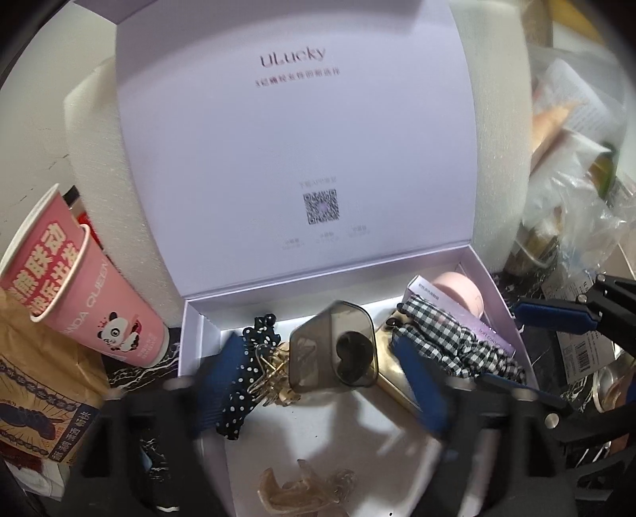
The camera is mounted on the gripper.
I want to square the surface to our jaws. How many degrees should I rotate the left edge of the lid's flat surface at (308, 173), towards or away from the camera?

Turn it 5 deg away from the camera.

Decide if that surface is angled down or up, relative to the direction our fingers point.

Down.

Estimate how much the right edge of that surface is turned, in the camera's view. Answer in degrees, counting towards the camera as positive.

-4

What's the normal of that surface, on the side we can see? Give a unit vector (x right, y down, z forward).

[0.10, 0.47, -0.88]

